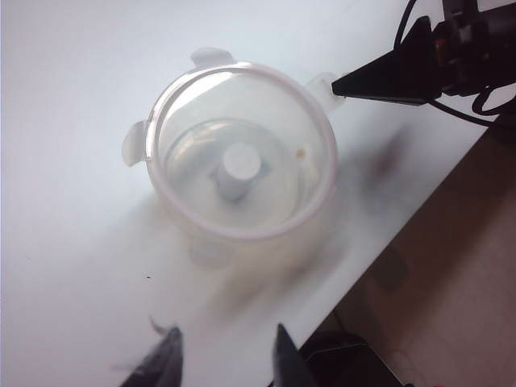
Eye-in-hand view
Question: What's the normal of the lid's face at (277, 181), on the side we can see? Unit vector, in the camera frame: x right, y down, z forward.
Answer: [0.21, -0.30, -0.93]

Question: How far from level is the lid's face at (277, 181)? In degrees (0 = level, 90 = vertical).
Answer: 0 deg

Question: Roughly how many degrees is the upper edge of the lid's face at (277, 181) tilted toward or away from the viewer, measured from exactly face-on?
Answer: 20 deg away

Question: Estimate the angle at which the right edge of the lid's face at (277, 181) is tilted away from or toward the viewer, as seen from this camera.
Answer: 16 deg away

